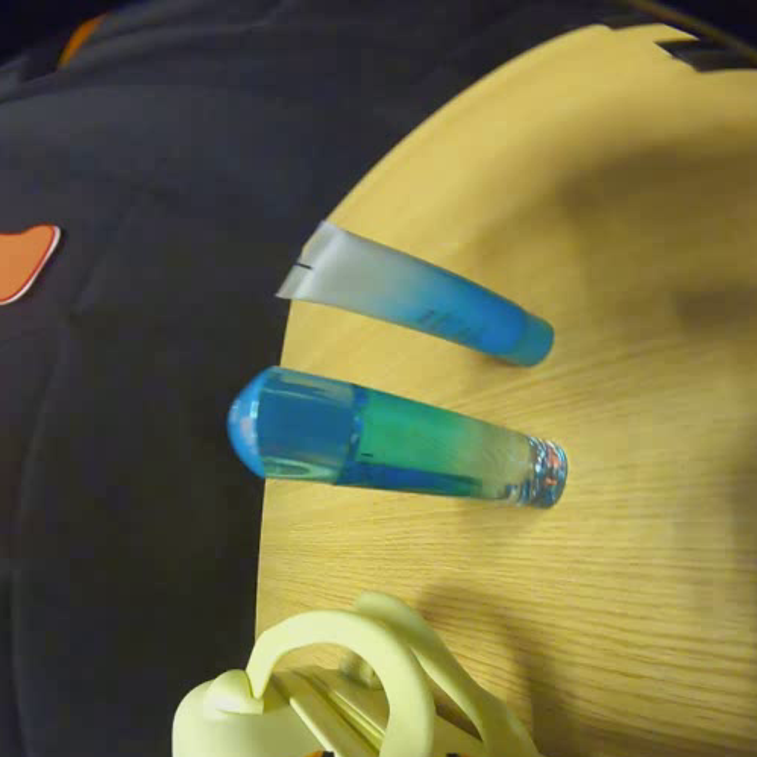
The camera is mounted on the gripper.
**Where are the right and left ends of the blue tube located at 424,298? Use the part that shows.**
547,352 and 294,256

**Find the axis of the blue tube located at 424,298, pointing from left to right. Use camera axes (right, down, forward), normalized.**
(0.87, 0.28, 0.40)

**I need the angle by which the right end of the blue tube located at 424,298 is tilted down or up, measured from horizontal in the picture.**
Down by 21°.

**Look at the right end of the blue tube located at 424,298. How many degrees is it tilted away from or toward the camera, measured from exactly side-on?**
Away from the camera by 26°.

